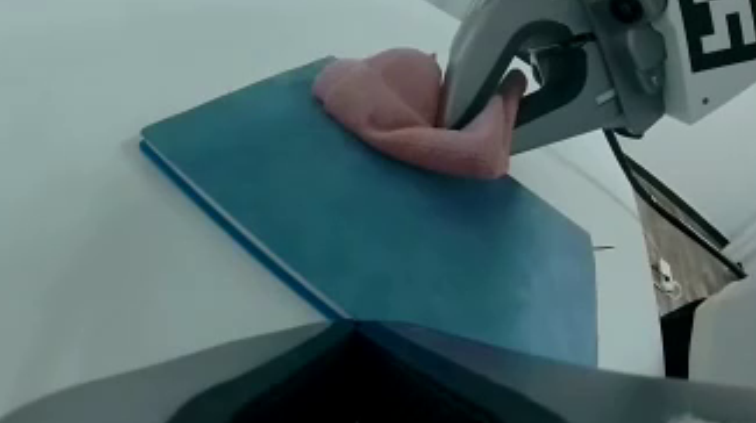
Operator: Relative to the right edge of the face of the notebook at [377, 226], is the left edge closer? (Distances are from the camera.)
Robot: Yes
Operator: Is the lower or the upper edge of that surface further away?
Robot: Upper
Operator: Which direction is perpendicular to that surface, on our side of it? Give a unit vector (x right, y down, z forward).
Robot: [0.42, -0.60, -0.68]
